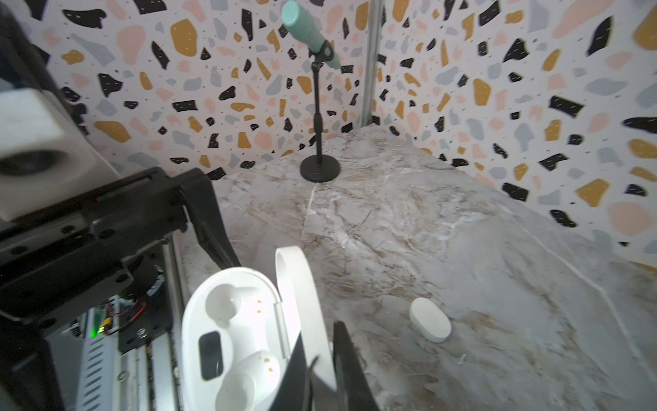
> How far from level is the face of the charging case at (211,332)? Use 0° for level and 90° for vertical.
29 degrees.
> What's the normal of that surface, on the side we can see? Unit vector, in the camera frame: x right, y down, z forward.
(0.30, -0.39, -0.87)
